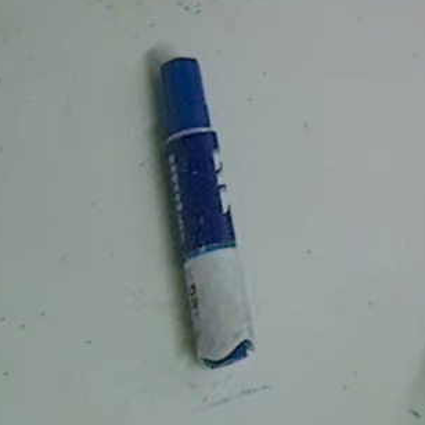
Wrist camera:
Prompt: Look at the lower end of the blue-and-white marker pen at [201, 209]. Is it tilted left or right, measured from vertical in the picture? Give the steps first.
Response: Ends: lower [229, 363]; upper [174, 58]
Result: Right.

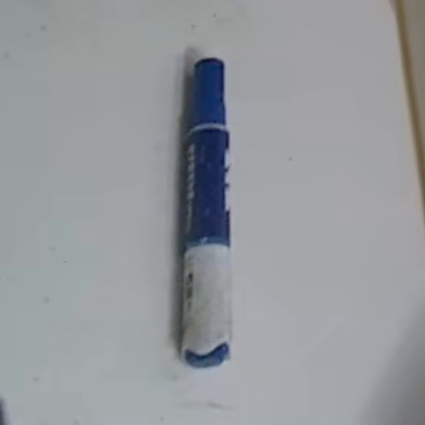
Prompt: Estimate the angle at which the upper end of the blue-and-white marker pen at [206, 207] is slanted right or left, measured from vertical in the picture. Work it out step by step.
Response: Ends: upper [208, 57]; lower [203, 367]
Result: 1° right.

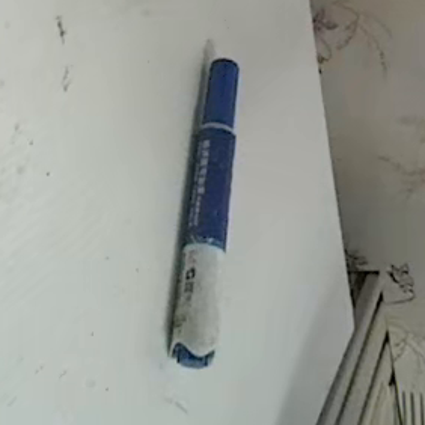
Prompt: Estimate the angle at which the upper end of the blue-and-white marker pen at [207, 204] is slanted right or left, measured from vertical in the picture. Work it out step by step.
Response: Ends: upper [225, 58]; lower [188, 366]
Result: 7° right.

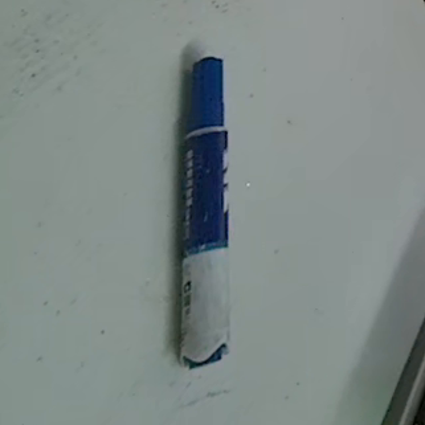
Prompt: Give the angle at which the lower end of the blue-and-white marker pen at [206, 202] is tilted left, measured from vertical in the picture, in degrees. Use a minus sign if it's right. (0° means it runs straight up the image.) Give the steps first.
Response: Ends: lower [205, 364]; upper [206, 56]
Result: 0

